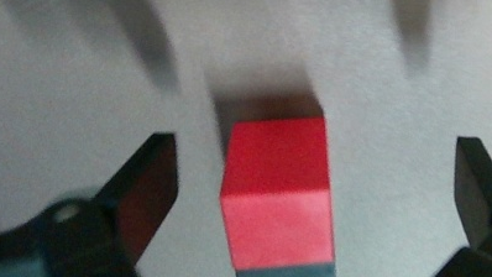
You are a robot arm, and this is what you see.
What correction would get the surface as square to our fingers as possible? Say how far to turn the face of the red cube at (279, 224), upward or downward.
Turn it 13° upward
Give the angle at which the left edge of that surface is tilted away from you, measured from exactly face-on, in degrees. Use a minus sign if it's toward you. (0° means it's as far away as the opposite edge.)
2
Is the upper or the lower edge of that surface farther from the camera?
The lower edge
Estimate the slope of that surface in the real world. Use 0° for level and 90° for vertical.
6°
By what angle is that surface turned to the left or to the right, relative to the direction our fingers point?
5° to the right
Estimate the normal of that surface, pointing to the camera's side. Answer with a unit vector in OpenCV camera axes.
[-0.10, 0.57, -0.81]
